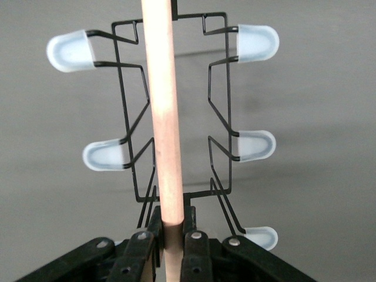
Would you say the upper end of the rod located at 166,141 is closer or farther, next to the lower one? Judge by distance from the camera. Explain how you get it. Ends: upper 156,0; lower 177,281
Axis, lower to upper (right, down, forward): (-0.05, -0.98, -0.21)
Result: Closer.
